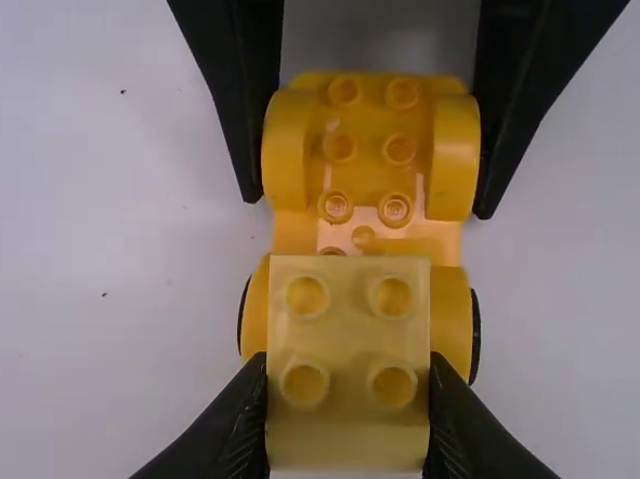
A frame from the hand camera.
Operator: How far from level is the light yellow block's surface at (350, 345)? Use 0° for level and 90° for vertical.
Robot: 3 degrees.
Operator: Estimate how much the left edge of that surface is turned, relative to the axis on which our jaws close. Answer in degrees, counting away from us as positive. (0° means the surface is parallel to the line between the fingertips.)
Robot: 2
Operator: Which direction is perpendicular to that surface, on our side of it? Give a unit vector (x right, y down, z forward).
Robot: [-0.09, -0.10, -0.99]
